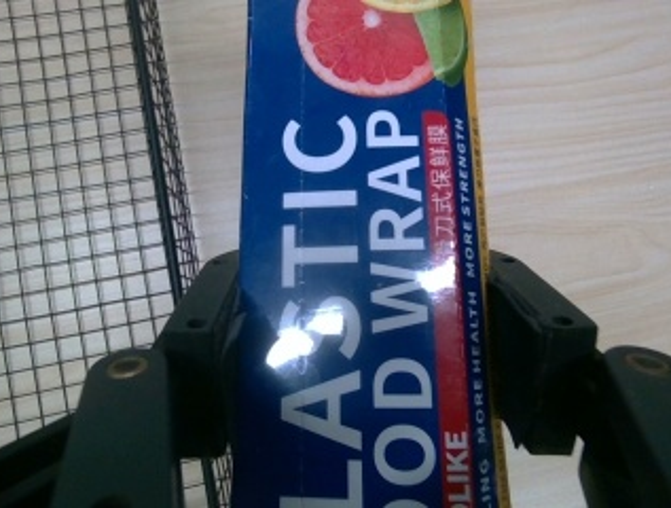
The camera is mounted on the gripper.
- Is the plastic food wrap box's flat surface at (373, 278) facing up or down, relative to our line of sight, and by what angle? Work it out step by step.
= Normal (right, down, forward): x=0.00, y=-0.21, z=-0.98
Result: up by 9°
